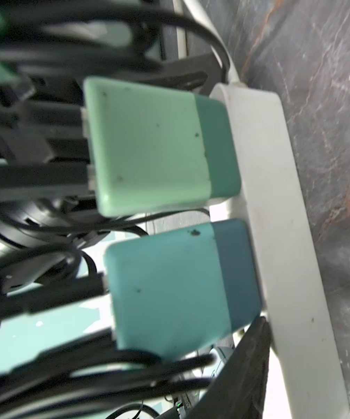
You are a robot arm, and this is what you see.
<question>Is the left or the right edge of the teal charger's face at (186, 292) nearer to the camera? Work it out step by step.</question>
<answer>Normal (right, down, forward): [0.13, -0.18, -0.97]
Result: The left edge.</answer>
